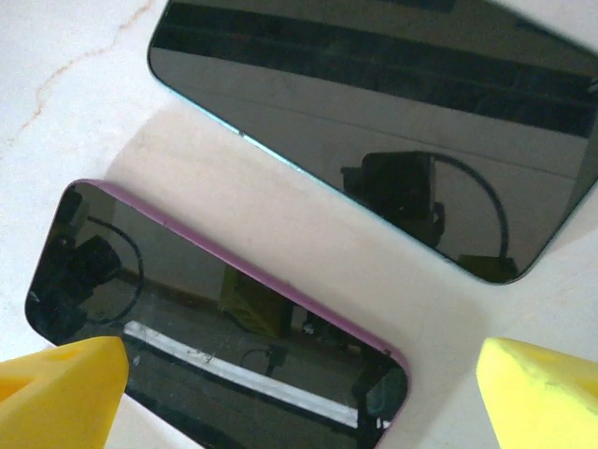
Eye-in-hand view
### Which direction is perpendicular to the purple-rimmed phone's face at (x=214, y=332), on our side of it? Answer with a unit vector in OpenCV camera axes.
[-0.22, 0.13, -0.97]

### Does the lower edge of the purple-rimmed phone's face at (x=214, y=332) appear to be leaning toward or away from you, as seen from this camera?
Away

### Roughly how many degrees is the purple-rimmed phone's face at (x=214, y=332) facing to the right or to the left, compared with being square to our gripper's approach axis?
Left by 13 degrees

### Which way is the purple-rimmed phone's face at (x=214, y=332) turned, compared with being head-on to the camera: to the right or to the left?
Left

